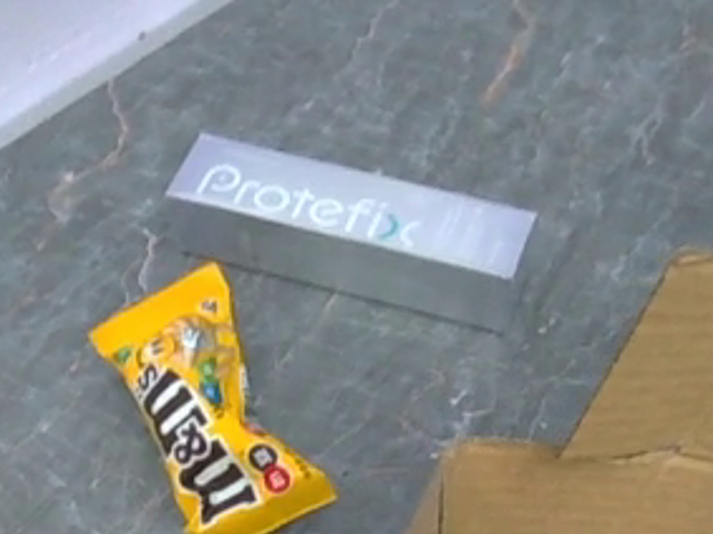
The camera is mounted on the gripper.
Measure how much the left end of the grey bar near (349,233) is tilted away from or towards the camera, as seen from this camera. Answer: 17 degrees away from the camera.
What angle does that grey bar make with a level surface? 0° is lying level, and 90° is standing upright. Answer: 0 degrees.
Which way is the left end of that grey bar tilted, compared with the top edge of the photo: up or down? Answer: Up.
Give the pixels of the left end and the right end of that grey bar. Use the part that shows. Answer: (167,188) and (521,277)
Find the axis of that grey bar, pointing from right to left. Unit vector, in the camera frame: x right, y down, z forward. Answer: [-0.94, -0.22, 0.27]
